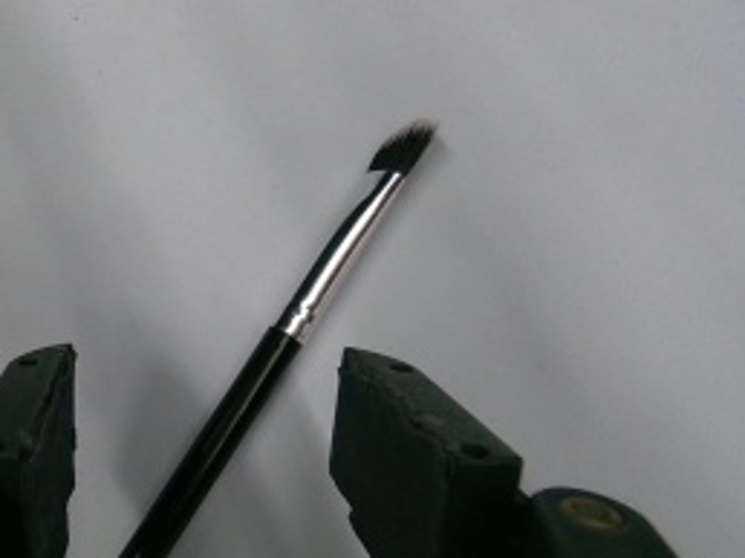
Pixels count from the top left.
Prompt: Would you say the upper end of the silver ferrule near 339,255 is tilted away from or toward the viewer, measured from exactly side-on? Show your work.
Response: Ends: upper 393,169; lower 289,335
Axis, lower to upper (right, down, forward): x=0.46, y=-0.79, z=0.40
Result: Away from the viewer

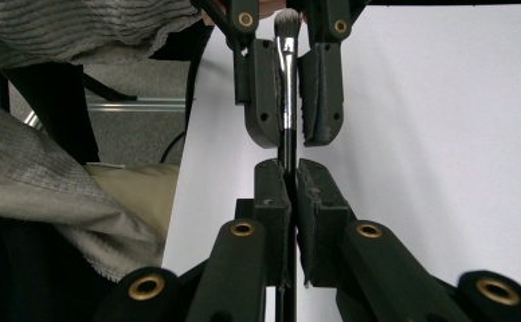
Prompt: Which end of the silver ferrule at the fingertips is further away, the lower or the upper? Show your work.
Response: Ends: lower 290,128; upper 287,36
Axis, upper to lower (right, down, forward): x=0.01, y=0.98, z=-0.20
Result: The upper end

